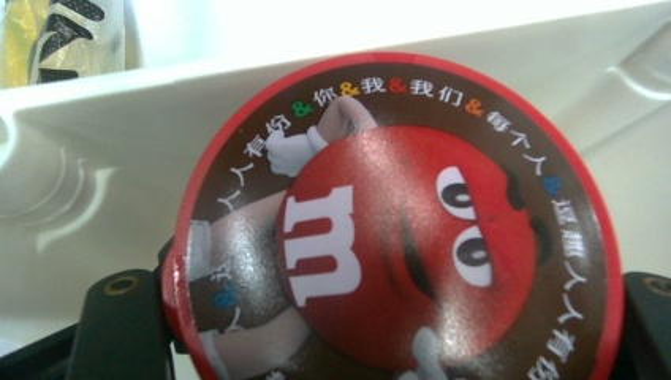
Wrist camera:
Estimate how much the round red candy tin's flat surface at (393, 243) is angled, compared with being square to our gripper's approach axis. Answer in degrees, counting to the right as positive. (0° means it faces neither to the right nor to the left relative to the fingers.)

1

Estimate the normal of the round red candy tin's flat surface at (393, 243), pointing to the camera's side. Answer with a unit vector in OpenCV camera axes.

[0.03, -0.23, -0.97]

